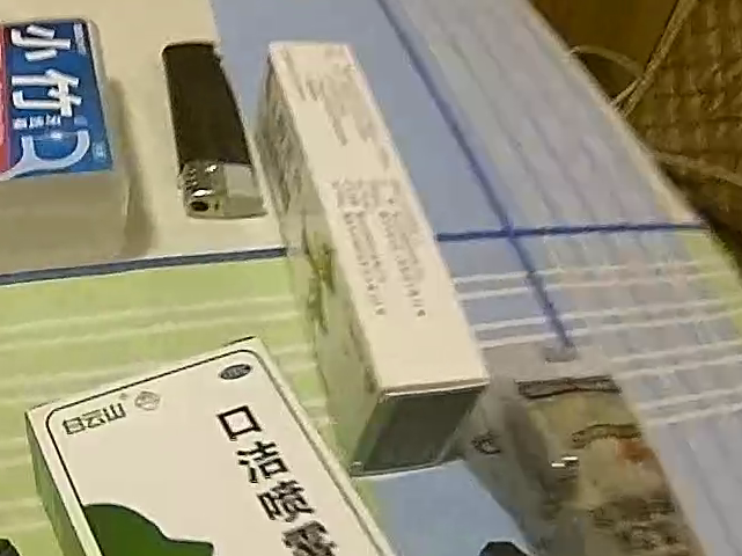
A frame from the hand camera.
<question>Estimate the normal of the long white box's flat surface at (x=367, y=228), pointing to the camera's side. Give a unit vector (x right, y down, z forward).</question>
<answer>x=0.23, y=-0.64, z=-0.73</answer>
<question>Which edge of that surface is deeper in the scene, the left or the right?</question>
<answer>Right.</answer>
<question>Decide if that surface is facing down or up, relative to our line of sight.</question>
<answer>Up.</answer>
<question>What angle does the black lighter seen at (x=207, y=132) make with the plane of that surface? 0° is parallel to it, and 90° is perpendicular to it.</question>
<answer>0 degrees.</answer>
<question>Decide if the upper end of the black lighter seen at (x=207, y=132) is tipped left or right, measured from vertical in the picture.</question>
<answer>Left.</answer>
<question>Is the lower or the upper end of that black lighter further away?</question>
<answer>Upper.</answer>
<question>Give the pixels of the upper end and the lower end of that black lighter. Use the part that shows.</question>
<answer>(x=189, y=39) and (x=225, y=224)</answer>
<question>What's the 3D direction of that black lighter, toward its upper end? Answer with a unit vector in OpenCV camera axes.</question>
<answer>x=-0.24, y=-0.77, z=0.60</answer>
